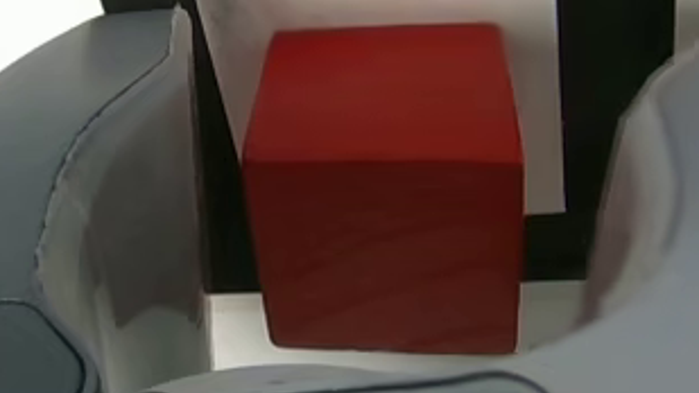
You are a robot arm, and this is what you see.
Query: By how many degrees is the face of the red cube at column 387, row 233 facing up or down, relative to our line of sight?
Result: Down by 37 deg.
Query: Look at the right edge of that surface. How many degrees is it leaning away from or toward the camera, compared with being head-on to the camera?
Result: Toward by 2 deg.
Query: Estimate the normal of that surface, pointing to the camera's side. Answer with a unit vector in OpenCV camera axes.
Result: x=-0.06, y=0.57, z=-0.82
